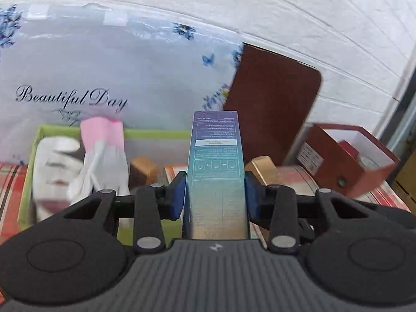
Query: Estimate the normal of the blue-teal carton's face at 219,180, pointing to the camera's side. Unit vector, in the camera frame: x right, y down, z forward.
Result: (-0.04, -0.58, -0.82)
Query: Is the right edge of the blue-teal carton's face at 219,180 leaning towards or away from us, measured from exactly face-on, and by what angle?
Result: 0°.
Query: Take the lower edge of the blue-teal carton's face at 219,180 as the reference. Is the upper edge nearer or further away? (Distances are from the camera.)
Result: Further away.
